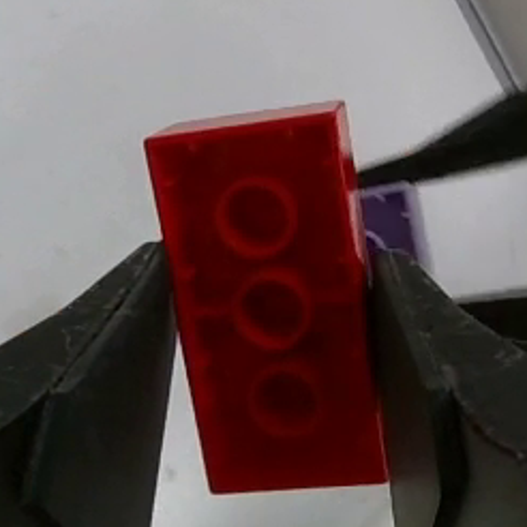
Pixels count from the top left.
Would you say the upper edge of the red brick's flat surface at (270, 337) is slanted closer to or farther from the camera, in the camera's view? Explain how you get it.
Normal (right, down, forward): (-0.14, 0.25, -0.96)
Result: Closer.
